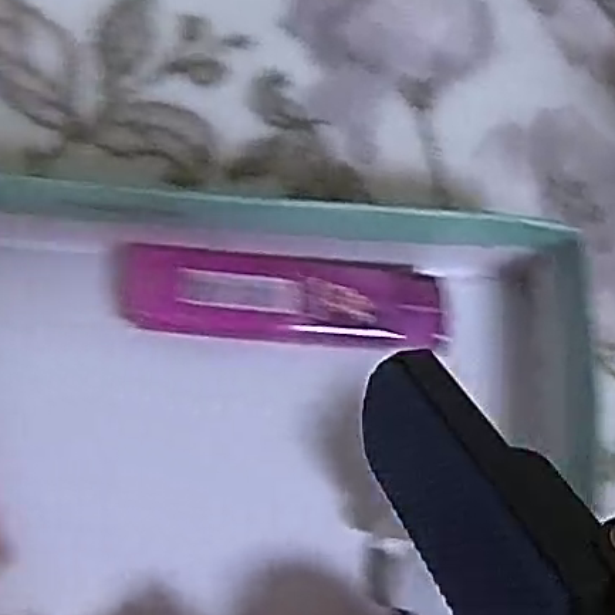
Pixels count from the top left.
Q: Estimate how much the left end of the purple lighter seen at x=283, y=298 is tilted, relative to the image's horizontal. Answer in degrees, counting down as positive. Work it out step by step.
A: Ends: left x=117, y=283; right x=448, y=310
Result: -5
